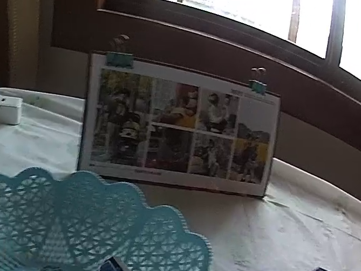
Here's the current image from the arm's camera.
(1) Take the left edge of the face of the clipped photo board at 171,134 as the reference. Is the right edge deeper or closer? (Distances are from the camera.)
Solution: Deeper.
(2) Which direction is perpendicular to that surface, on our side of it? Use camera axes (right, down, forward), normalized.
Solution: x=0.42, y=0.13, z=-0.90
